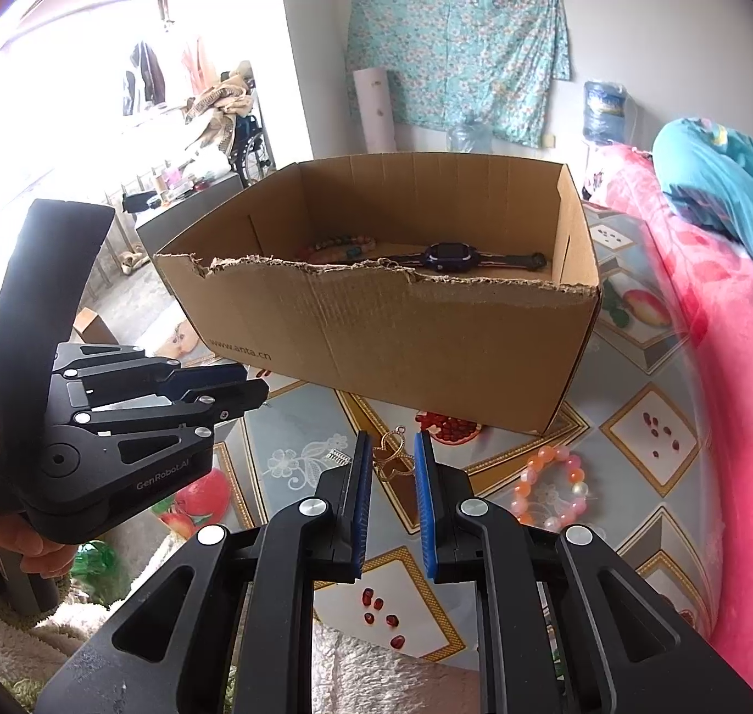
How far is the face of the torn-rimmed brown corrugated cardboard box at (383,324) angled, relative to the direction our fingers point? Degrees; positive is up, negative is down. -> -37
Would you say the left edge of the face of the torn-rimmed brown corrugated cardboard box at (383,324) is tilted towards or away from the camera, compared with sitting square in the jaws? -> away
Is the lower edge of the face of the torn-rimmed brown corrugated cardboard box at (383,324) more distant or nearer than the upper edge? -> more distant
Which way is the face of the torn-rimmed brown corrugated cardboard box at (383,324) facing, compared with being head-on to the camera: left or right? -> left
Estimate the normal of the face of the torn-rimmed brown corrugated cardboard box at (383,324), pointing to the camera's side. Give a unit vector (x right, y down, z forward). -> [-0.38, 0.73, -0.57]
